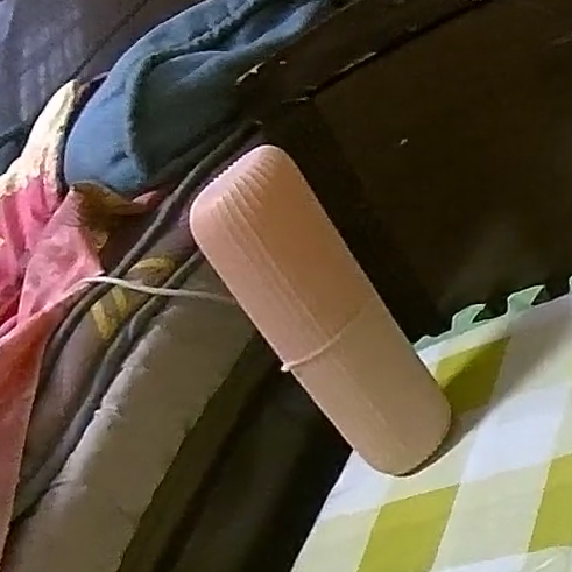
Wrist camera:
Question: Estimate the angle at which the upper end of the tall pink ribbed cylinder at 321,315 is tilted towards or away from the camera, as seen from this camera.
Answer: 20° towards the camera

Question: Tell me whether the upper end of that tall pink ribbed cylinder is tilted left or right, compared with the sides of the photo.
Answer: left

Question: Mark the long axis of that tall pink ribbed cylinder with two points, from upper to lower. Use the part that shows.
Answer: 230,165 and 423,463

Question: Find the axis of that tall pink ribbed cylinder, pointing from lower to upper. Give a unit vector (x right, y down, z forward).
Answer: [-0.57, -0.78, -0.28]

